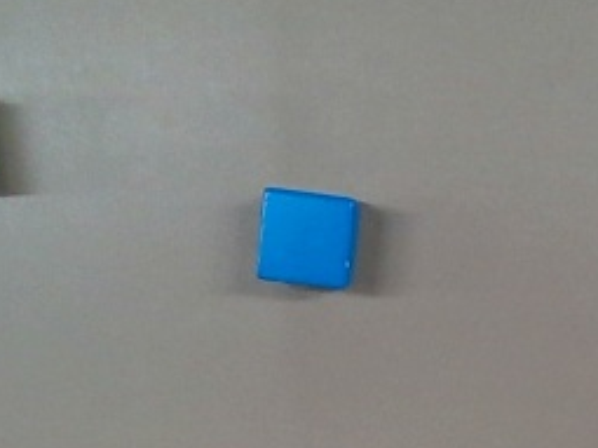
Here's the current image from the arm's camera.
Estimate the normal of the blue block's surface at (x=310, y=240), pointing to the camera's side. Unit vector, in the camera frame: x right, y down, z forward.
(-0.16, 0.03, -0.99)

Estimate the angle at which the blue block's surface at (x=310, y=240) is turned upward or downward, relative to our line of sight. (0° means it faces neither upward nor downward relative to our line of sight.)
downward by 3 degrees

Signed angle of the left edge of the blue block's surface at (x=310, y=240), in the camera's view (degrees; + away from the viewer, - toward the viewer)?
8

